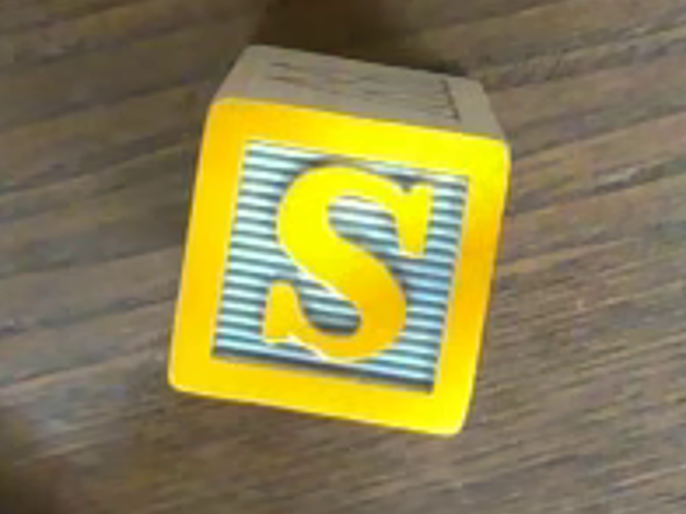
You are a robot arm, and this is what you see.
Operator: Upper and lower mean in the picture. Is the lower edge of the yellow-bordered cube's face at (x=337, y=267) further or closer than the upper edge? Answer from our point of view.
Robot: further
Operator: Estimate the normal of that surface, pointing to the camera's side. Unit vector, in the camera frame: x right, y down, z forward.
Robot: [-0.03, 0.34, -0.94]
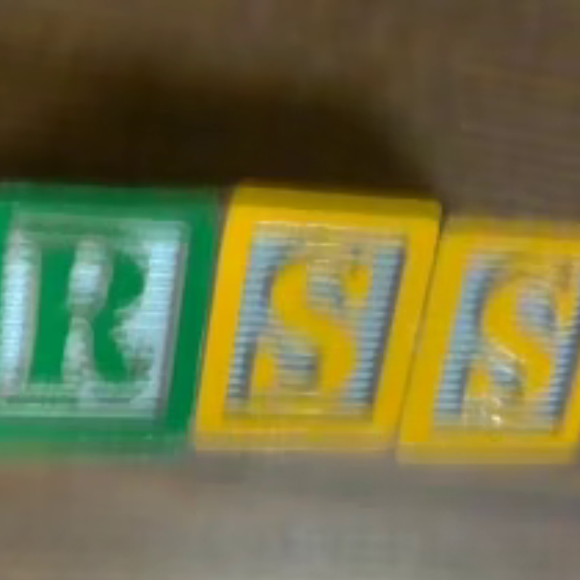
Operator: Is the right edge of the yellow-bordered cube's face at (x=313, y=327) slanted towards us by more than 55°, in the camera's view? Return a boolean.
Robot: false
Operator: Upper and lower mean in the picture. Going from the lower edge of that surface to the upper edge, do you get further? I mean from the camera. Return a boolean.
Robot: false
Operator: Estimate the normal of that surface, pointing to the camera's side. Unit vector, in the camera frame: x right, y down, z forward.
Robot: [0.54, 0.13, -0.83]
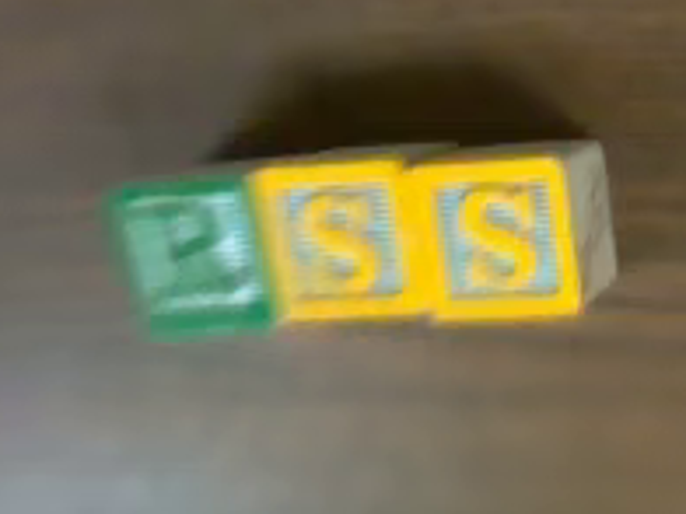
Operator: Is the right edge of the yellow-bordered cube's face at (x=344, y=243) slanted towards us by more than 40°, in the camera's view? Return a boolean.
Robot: false
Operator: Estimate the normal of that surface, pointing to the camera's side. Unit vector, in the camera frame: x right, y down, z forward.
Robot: [-0.43, 0.24, -0.87]
